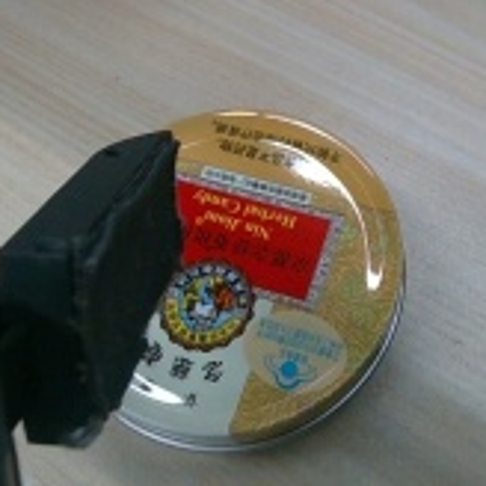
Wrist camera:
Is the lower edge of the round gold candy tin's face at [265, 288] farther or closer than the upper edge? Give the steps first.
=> Normal (right, down, forward): x=-0.12, y=-0.37, z=-0.92
Result: closer
